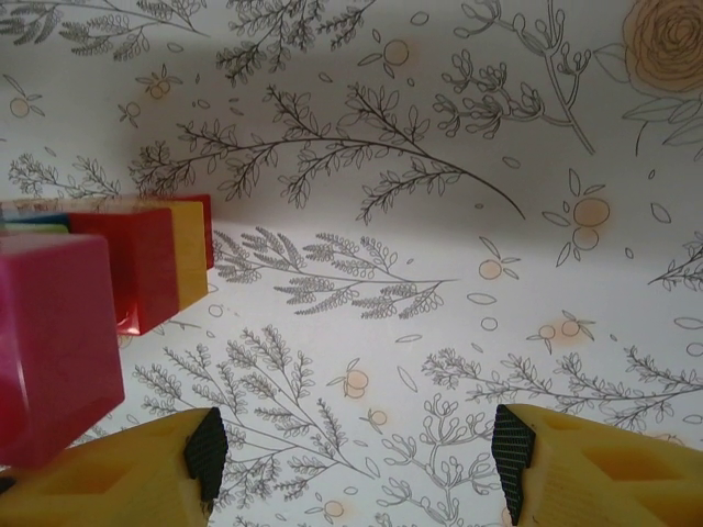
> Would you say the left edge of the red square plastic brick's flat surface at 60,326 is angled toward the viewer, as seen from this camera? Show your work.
Normal (right, down, forward): (0.99, -0.08, -0.09)
Result: Yes.
